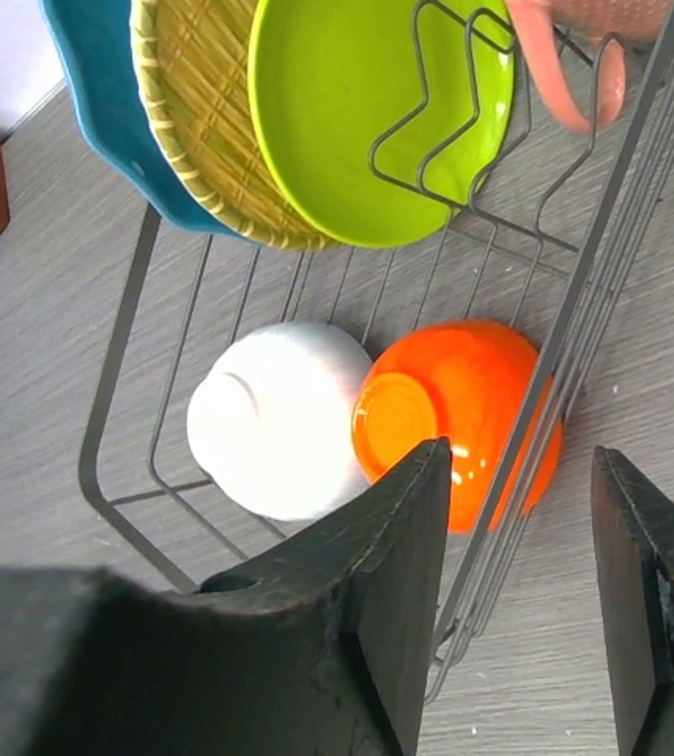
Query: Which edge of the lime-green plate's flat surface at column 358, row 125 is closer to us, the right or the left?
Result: left
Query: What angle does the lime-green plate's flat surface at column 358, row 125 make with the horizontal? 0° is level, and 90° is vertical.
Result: 84 deg
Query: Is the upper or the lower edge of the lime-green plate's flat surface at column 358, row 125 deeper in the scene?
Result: lower
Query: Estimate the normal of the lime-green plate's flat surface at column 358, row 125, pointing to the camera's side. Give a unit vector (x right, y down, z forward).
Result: [0.58, 0.38, -0.72]
